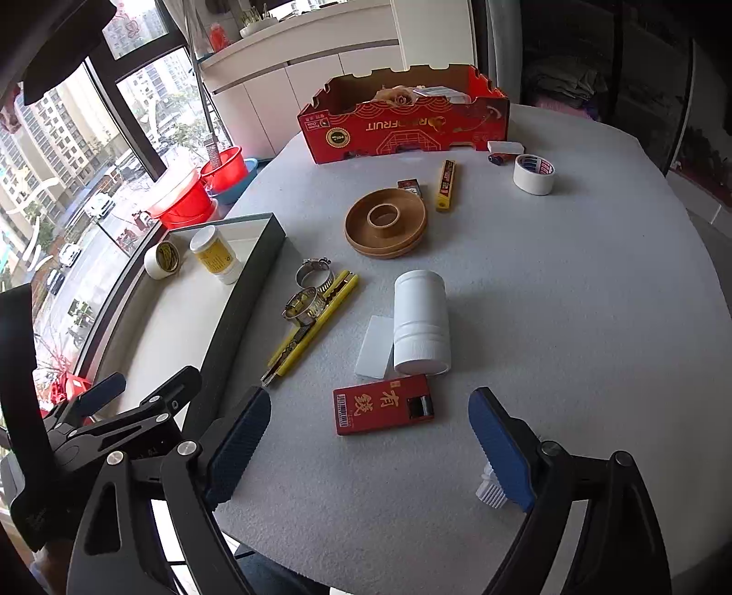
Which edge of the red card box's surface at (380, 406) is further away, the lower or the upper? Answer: upper
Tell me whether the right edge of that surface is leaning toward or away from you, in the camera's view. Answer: toward
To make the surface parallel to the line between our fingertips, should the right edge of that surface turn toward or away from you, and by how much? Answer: turn it away from me by 12°
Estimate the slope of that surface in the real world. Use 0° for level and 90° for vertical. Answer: 2°
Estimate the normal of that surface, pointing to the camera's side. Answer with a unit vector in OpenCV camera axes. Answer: (-0.21, -0.51, -0.83)
